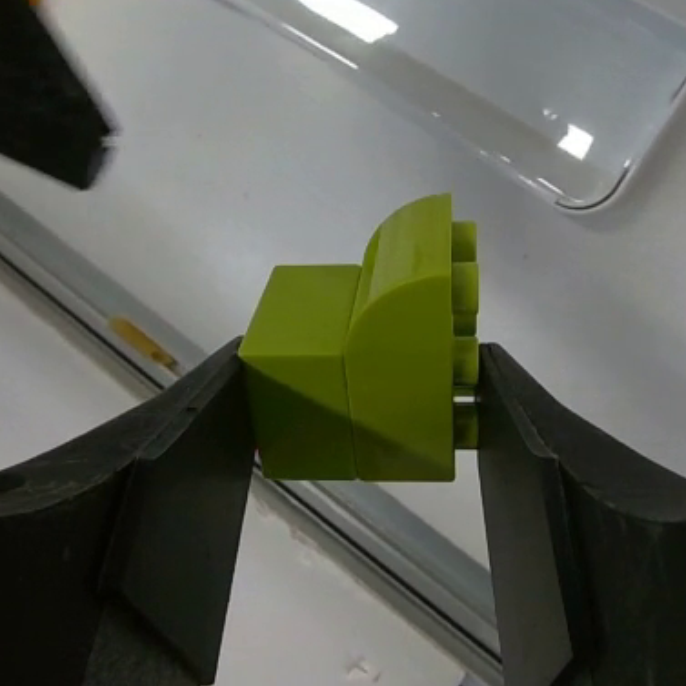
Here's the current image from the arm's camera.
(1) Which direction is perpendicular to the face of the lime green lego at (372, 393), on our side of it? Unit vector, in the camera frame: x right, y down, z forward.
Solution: (-0.14, 0.58, -0.80)
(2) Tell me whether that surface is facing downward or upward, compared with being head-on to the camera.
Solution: down
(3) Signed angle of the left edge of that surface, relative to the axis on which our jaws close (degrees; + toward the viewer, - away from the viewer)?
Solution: -4
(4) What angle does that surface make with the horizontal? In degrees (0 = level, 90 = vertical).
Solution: 29 deg
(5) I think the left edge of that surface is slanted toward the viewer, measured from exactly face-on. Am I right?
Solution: no
